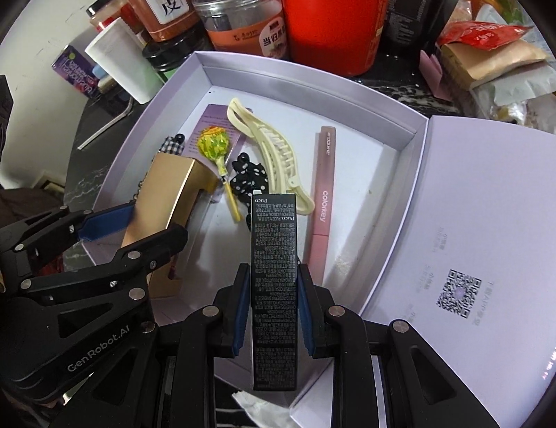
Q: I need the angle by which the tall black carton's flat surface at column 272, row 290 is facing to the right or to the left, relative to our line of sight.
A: 2 degrees left
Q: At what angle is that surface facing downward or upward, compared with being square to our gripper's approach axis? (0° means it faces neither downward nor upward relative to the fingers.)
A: 32 degrees up
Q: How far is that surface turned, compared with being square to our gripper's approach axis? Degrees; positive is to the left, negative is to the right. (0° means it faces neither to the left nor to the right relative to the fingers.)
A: 2
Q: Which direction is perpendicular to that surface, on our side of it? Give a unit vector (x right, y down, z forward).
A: x=-0.01, y=-0.30, z=-0.95
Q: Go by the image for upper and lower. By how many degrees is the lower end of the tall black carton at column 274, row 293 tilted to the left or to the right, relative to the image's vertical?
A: 0 degrees
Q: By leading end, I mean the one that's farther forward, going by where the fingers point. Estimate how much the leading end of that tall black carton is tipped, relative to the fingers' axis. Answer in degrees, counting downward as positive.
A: -57
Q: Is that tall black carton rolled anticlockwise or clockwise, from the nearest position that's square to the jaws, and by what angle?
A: 0 degrees
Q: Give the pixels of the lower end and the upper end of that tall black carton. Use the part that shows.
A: column 275, row 391 and column 274, row 194
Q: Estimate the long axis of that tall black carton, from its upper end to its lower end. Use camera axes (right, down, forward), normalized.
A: x=0.01, y=0.95, z=-0.30
